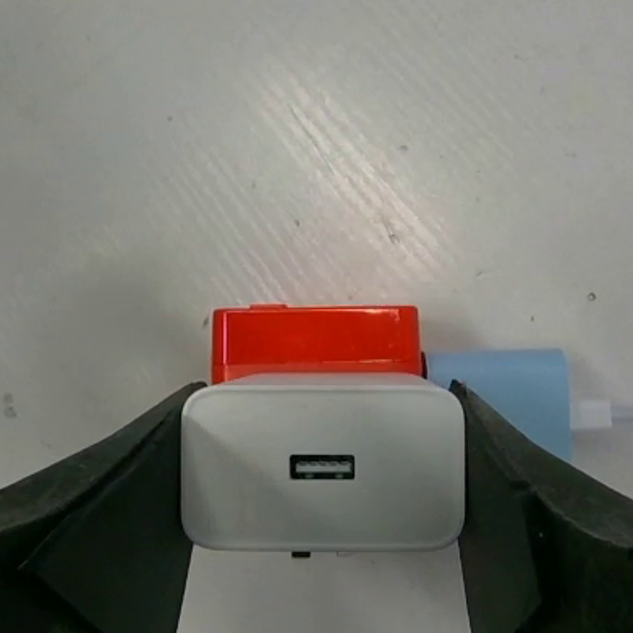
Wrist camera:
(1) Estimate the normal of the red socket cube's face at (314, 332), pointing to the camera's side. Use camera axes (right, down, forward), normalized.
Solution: [-0.09, -0.11, -0.99]
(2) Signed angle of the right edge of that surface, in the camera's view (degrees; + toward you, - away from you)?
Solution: 5
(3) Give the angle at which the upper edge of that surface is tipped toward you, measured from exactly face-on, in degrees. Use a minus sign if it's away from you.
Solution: -5
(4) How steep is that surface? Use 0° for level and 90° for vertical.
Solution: 6 deg
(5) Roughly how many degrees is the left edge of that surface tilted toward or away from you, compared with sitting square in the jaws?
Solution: away by 2 deg
